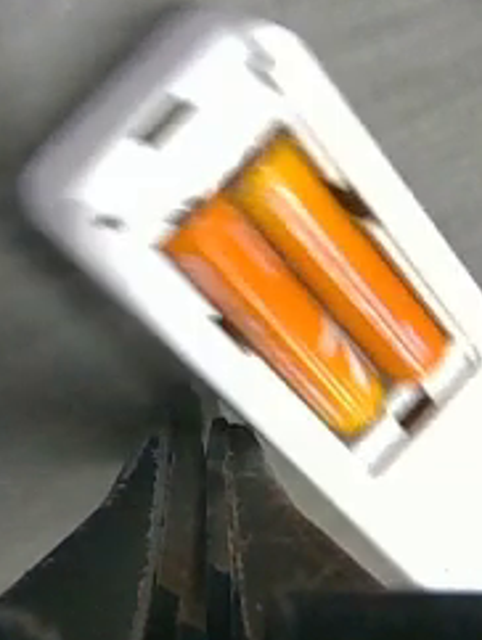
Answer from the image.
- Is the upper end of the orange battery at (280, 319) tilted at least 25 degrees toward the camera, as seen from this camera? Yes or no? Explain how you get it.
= Ends: upper (188, 217); lower (372, 423)
Axis, lower to upper (right, down, forward): x=-0.58, y=-0.63, z=-0.52
Result: Yes
